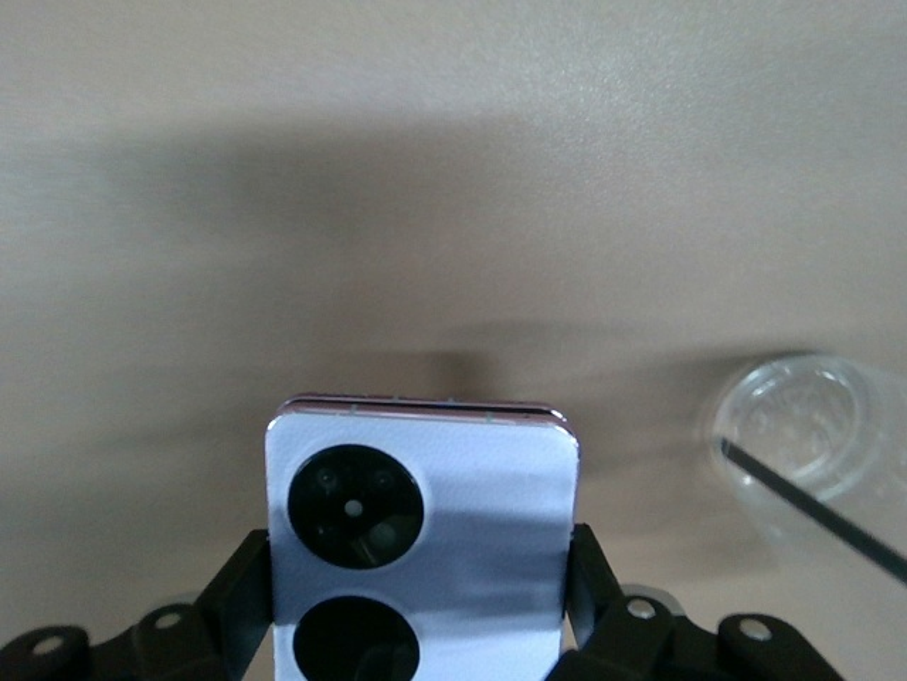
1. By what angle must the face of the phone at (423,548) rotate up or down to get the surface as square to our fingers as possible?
Turn it 4° up.
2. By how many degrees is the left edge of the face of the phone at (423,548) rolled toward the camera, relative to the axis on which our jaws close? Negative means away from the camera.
1
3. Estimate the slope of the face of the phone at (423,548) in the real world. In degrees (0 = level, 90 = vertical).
9°.
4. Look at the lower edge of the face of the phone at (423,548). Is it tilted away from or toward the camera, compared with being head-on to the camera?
Away from the camera.
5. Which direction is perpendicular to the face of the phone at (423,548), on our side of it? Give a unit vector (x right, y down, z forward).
[0.01, 0.18, -0.98]
